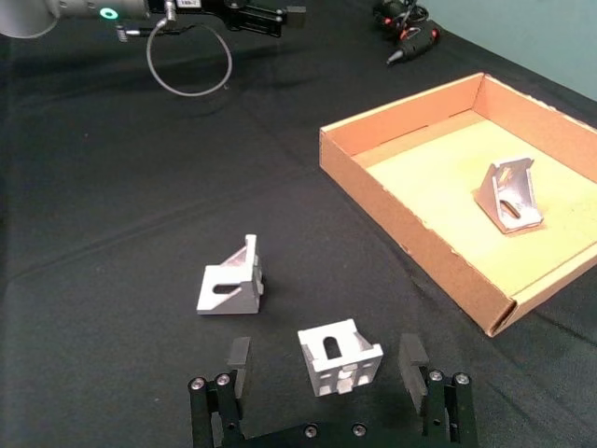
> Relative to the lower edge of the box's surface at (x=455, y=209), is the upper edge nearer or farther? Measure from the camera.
Farther.
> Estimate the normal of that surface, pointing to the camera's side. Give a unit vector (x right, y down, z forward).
(-0.01, -0.66, -0.75)
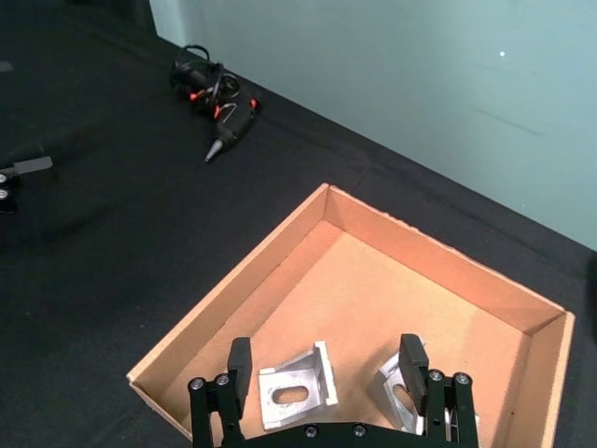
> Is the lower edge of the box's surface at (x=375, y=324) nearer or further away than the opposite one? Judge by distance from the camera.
Nearer.
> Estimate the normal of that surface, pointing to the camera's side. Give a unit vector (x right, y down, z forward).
(0.10, -0.66, -0.75)
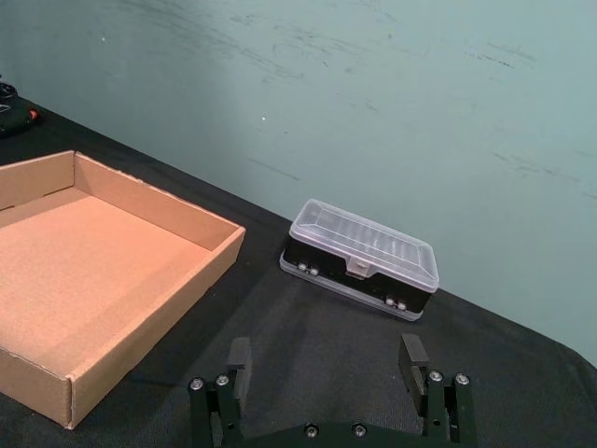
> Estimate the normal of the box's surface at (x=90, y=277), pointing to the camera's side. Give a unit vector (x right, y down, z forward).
(0.31, -0.83, -0.45)
